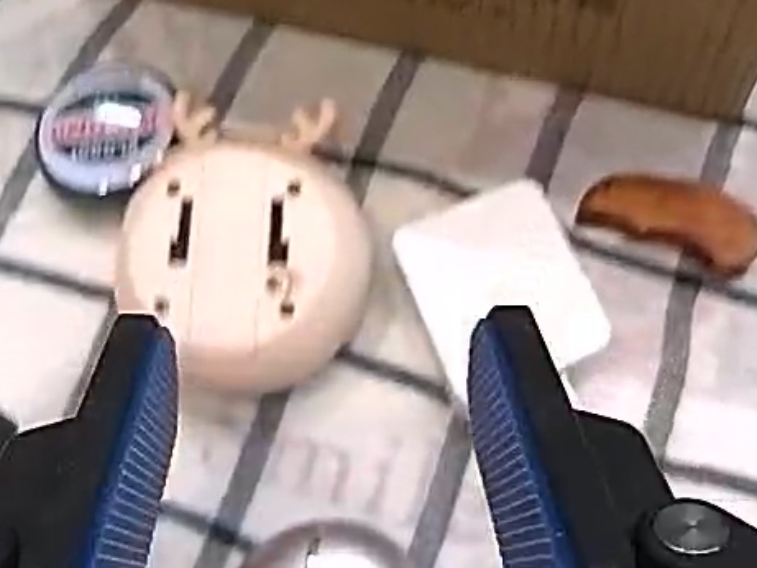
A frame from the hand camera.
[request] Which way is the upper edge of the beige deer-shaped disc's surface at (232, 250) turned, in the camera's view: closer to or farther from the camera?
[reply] farther from the camera
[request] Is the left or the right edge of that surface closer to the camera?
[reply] the right edge
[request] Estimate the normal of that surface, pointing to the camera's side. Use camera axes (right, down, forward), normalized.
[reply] (-0.07, -0.27, -0.96)
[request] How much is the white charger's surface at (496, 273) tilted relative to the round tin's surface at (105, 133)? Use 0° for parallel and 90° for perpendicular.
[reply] 0 degrees
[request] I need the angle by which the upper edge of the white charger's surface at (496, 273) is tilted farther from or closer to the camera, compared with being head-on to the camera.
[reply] farther from the camera by 23 degrees
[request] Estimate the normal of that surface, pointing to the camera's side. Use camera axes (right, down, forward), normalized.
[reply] (-0.06, -0.38, -0.93)
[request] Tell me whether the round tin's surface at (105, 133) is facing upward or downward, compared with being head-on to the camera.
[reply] upward
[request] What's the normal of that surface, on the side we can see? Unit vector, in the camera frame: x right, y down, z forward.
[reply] (-0.06, -0.38, -0.92)
